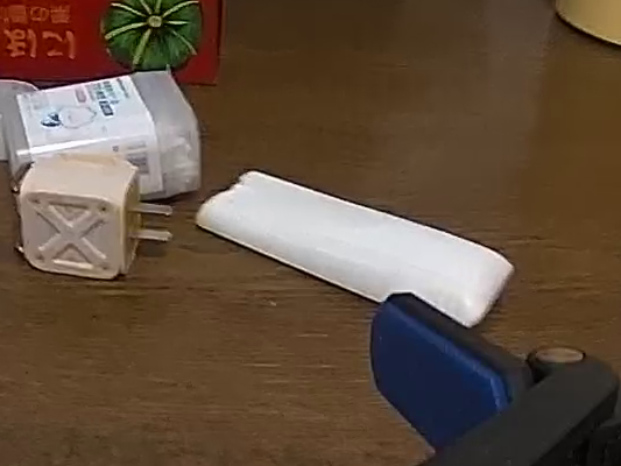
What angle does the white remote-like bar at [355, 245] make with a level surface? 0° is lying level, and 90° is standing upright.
3 deg
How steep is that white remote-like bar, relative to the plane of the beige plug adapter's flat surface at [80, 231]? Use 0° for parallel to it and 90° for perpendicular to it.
28 deg
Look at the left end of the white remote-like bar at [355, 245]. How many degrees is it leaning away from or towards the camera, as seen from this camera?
22 deg away
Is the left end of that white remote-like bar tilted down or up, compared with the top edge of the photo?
Up
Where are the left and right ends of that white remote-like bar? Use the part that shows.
[204, 193] and [505, 296]
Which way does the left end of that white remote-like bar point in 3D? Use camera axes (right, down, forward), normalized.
x=-0.86, y=-0.30, z=0.41
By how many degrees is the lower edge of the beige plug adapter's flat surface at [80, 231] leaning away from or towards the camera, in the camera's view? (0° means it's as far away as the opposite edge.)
33 deg away
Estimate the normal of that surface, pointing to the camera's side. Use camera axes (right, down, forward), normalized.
x=-0.04, y=0.53, z=-0.84
